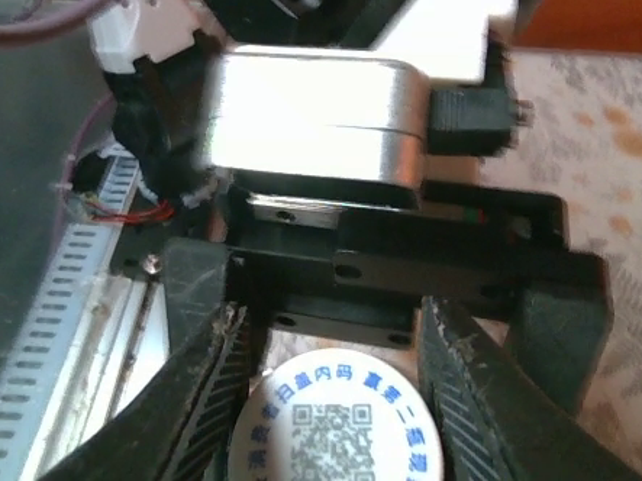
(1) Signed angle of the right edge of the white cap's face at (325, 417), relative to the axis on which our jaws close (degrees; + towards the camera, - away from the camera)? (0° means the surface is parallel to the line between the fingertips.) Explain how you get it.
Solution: Normal (right, down, forward): [-0.04, -0.32, -0.95]
Line between the fingertips: [1.00, -0.01, -0.02]
Result: 1
